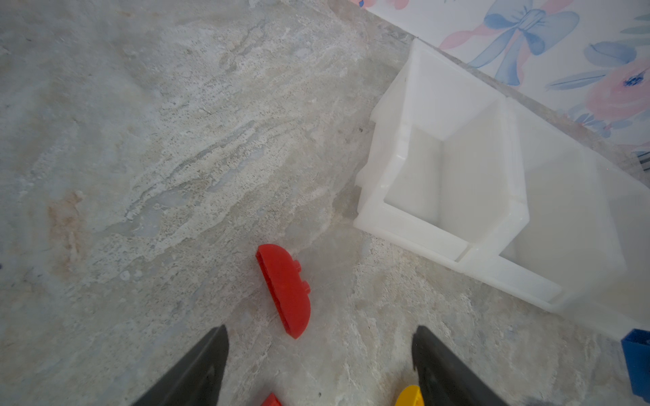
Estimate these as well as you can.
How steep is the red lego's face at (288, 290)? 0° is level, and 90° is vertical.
2 degrees
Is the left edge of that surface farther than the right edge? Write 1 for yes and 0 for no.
0
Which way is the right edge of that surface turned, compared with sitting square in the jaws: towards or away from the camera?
away
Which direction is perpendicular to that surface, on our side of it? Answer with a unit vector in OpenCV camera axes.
x=0.31, y=-0.33, z=-0.89
